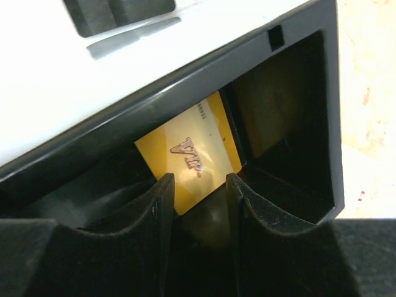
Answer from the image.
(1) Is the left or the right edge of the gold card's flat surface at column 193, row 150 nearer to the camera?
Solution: Left
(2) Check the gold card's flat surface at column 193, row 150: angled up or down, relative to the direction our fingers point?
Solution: Up
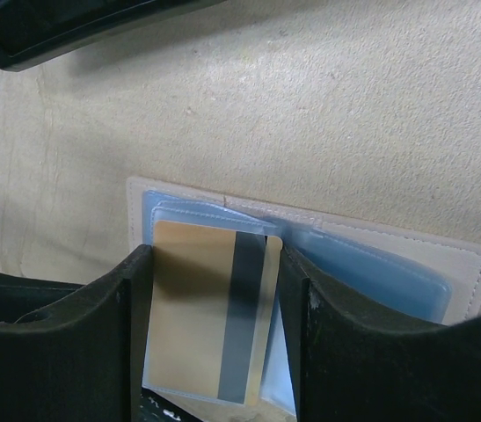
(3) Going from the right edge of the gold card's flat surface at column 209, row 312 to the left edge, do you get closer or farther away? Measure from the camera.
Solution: Farther away
